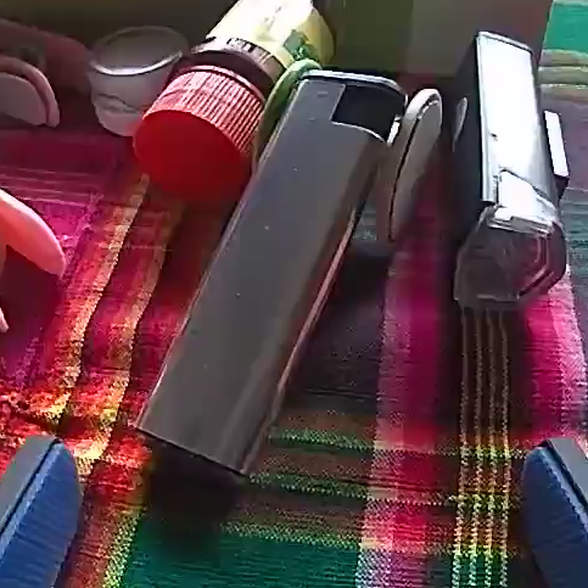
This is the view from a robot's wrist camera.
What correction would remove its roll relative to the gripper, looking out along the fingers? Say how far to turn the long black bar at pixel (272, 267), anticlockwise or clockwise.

turn it 24 degrees anticlockwise

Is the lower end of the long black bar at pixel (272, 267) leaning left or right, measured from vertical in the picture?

left

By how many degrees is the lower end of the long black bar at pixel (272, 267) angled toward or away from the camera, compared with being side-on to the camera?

19 degrees toward the camera

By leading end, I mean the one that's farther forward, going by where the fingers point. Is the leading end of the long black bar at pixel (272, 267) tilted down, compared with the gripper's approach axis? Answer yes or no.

no

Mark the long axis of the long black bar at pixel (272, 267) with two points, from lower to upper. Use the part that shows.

(192, 467) and (353, 68)

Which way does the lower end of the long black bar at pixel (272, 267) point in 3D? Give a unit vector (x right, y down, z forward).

x=-0.35, y=0.89, z=-0.28

